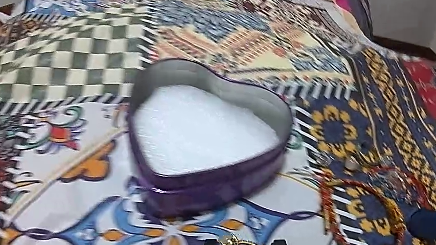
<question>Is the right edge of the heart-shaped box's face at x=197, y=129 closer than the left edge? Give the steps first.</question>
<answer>Normal (right, down, forward): x=0.15, y=-0.72, z=-0.67
Result: no</answer>
